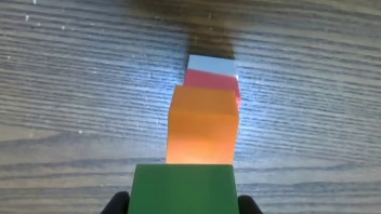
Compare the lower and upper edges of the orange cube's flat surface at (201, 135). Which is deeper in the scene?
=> the lower edge
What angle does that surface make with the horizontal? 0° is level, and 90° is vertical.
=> 10 deg
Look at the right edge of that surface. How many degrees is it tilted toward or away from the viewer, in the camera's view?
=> away from the viewer by 3 deg
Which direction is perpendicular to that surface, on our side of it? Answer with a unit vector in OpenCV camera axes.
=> x=0.01, y=0.25, z=-0.97
